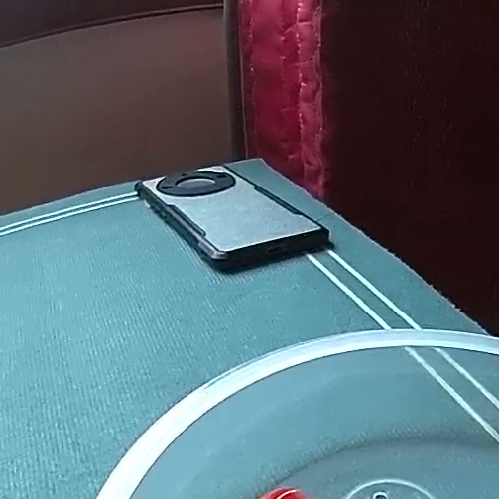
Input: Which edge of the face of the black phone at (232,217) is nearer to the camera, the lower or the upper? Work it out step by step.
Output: Normal (right, down, forward): (-0.02, -0.90, -0.44)
Result: Lower.
